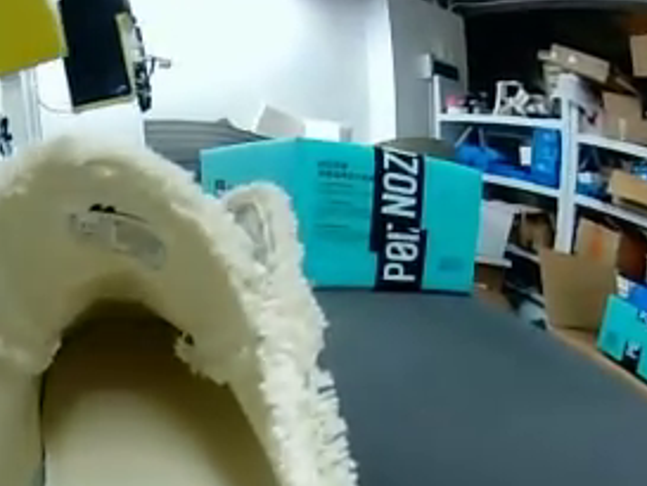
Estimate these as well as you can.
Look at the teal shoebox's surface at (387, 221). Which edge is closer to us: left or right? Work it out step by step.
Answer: Normal (right, down, forward): x=0.45, y=0.15, z=-0.88
Result: left
